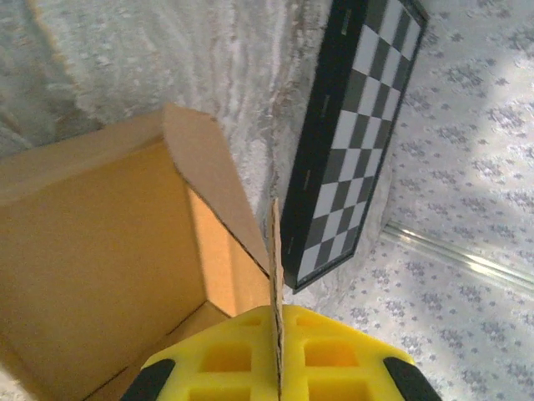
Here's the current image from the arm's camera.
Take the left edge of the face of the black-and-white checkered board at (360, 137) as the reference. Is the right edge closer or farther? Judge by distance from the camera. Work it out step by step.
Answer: Normal (right, down, forward): [0.76, 0.34, -0.55]
Result: farther
